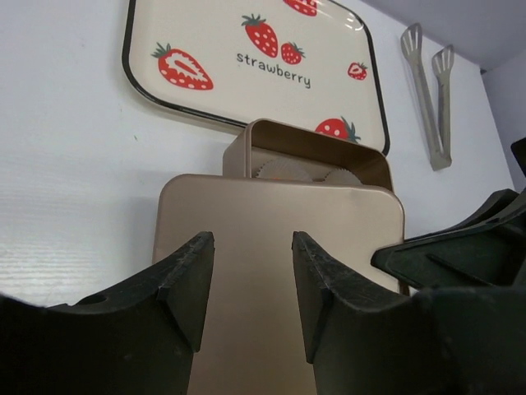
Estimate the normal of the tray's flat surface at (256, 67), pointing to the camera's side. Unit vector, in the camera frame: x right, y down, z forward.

x=0.47, y=-0.30, z=-0.83

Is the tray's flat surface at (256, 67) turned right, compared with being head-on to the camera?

Yes.

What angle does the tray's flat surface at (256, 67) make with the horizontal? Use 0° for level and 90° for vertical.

1 degree.

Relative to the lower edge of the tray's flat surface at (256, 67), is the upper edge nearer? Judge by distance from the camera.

No.

